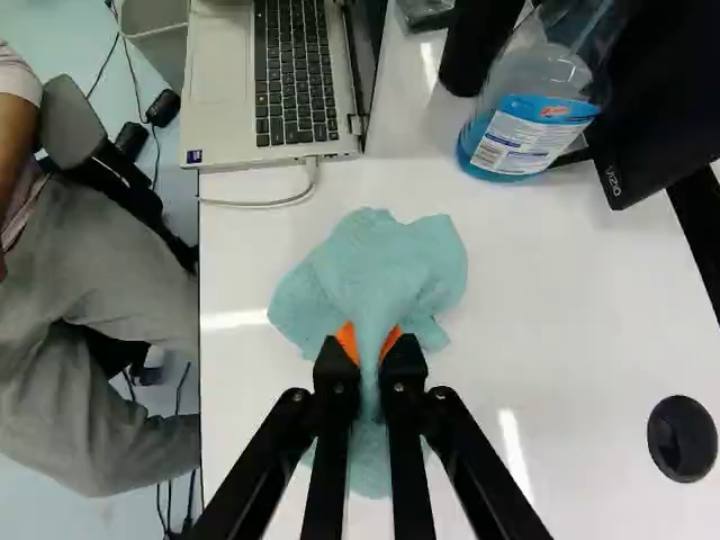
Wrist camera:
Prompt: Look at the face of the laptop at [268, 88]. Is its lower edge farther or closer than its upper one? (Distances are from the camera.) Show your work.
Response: Normal (right, down, forward): [0.01, -0.24, -0.97]
Result: Closer

